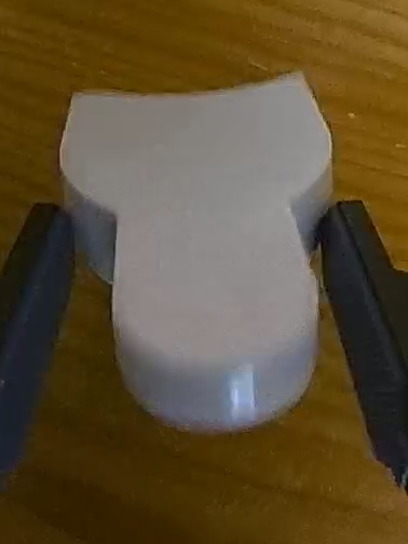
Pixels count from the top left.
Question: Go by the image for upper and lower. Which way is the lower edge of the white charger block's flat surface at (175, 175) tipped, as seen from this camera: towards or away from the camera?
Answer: Towards

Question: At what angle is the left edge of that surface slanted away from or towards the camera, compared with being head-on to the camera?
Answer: 7° away

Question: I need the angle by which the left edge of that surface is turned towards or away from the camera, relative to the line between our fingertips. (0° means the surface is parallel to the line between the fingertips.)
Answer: 4° away

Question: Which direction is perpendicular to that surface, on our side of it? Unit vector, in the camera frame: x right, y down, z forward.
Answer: (-0.07, -0.55, -0.83)

